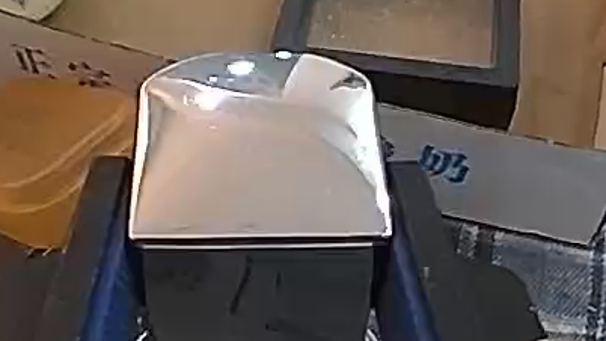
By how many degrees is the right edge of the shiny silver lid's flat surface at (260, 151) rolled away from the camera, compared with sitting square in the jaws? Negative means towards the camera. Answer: -3
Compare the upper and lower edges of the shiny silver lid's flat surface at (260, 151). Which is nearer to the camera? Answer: lower
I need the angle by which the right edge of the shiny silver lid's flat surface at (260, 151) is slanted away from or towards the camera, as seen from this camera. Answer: 2° towards
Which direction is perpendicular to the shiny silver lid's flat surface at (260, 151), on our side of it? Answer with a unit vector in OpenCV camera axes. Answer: (0.00, -0.58, -0.82)
